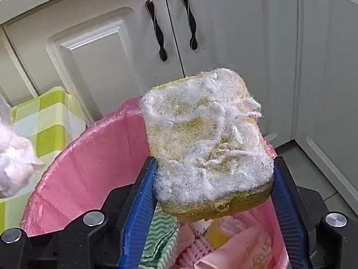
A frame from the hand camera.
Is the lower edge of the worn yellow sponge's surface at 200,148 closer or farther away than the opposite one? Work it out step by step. Normal (right, down, forward): (-0.25, -0.38, -0.89)
Result: Closer
